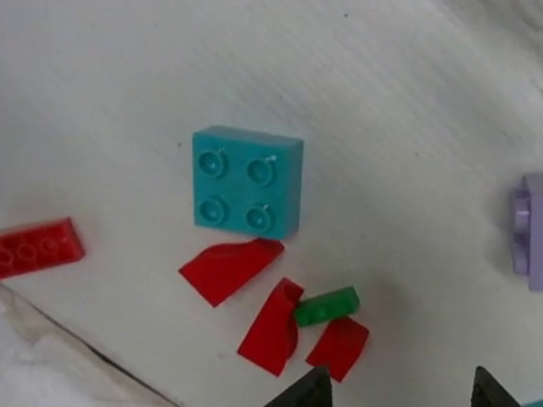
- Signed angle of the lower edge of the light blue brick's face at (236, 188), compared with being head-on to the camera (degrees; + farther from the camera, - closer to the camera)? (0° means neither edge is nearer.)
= 12
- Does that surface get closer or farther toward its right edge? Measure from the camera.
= closer
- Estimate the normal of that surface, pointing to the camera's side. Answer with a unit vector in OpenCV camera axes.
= [-0.28, 0.22, -0.93]
